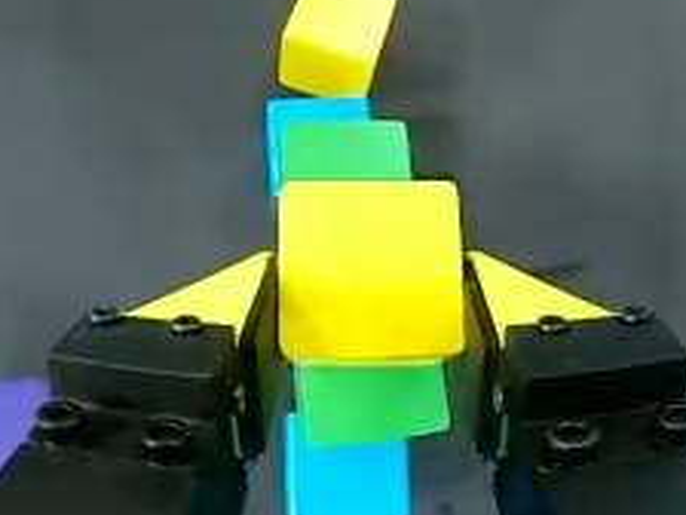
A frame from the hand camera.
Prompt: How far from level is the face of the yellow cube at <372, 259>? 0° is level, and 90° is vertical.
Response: 10°.

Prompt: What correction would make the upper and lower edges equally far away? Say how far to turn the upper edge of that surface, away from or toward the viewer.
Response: Turn it toward the viewer by 18°.

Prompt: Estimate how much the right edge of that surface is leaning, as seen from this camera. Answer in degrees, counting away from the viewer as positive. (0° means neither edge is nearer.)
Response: 0

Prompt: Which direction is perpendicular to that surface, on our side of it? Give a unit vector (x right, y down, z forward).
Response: [-0.04, -0.31, -0.95]

